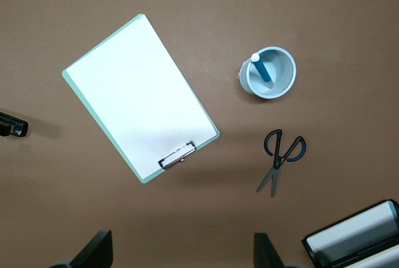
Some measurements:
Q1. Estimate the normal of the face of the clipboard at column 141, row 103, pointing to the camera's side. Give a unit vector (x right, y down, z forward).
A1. x=-0.02, y=0.15, z=-0.99

